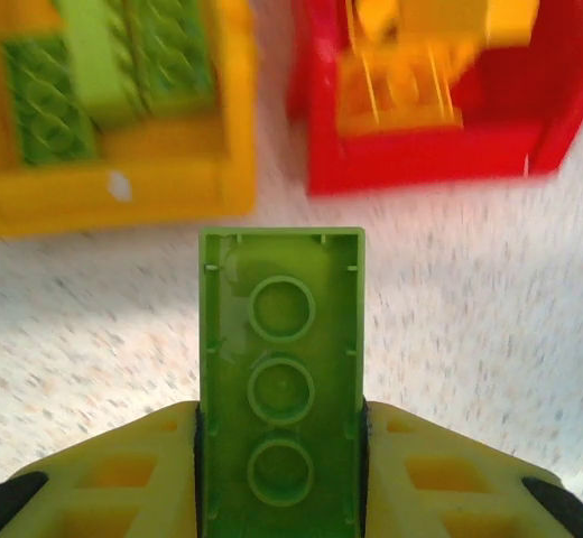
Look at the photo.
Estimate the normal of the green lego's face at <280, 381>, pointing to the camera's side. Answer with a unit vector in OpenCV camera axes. x=0.00, y=-0.06, z=-1.00
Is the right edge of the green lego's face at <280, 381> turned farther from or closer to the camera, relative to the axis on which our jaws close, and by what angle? Closer to the camera by 1 degree.
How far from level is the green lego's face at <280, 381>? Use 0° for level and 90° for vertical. 8 degrees.
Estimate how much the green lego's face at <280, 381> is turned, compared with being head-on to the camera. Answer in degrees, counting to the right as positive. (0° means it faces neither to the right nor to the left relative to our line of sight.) -2
